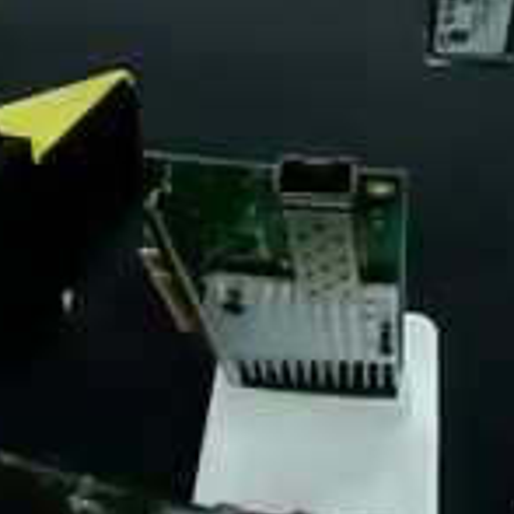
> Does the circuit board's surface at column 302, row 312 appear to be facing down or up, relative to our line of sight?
down
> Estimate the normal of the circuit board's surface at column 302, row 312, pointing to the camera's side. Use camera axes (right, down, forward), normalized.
(-0.08, 0.85, -0.53)
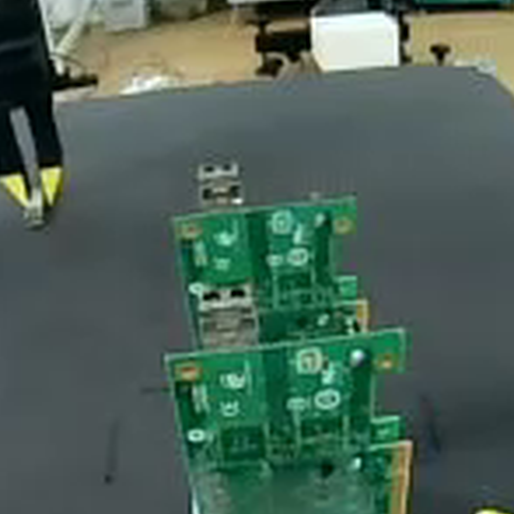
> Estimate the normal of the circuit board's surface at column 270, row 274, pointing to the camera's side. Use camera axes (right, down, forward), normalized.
(0.04, 0.55, -0.84)
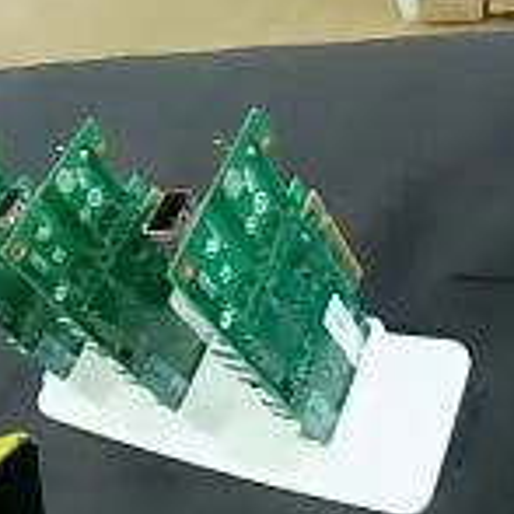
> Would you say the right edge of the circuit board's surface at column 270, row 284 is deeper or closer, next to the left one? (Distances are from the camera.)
deeper
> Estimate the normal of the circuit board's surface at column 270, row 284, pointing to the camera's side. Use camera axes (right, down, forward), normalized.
(0.79, 0.15, -0.59)
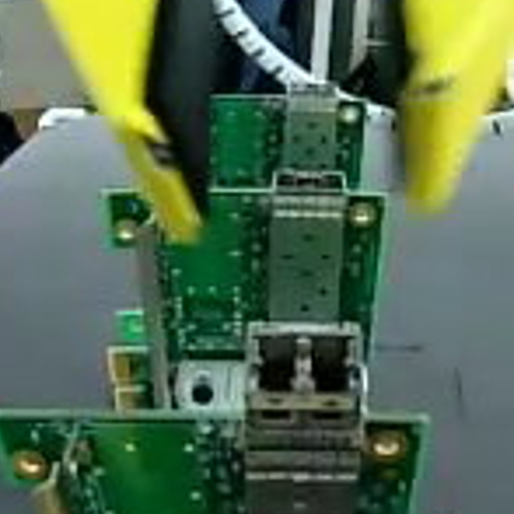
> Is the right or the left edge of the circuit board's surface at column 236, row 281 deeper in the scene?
left
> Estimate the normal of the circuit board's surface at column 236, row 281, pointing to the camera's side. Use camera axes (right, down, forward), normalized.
(-0.11, 0.46, -0.88)
